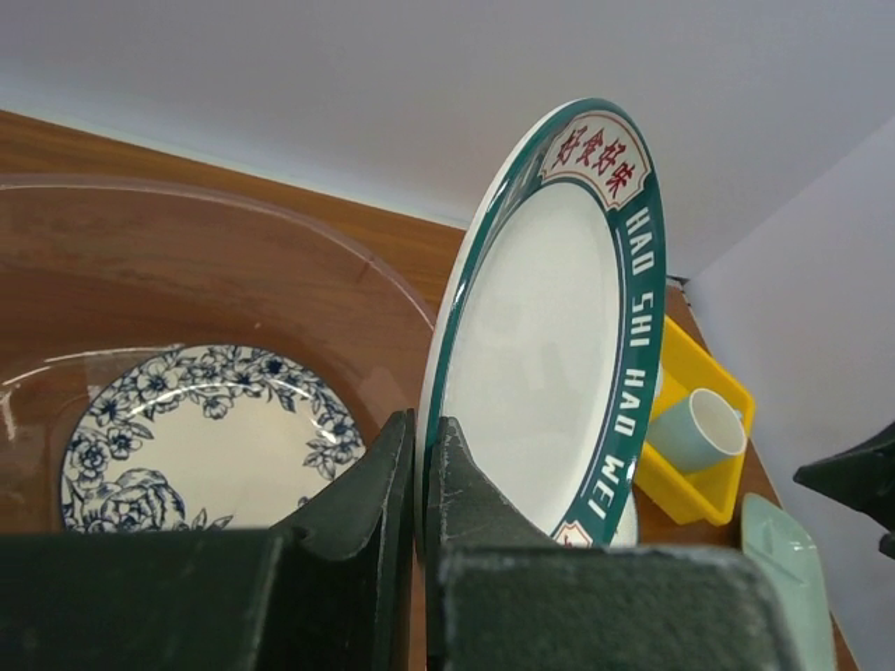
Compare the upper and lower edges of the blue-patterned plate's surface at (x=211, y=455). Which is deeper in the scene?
upper
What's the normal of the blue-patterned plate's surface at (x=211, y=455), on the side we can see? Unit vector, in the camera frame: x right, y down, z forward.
[0.45, -0.52, -0.72]
